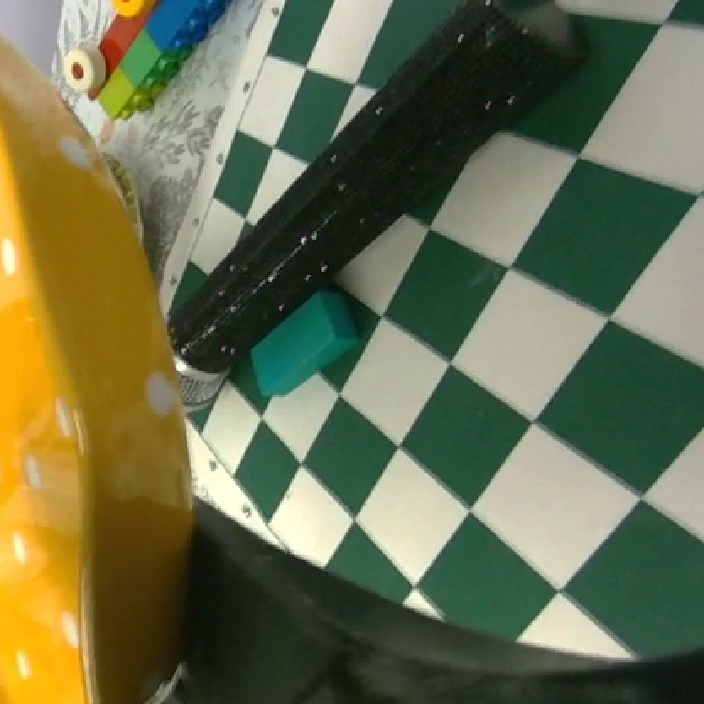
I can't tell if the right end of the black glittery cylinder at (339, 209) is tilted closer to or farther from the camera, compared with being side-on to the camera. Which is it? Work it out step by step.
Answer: Ends: right (553, 3); left (179, 363)
Axis, left to right (right, down, forward): x=0.65, y=-0.52, z=-0.55
Result: closer
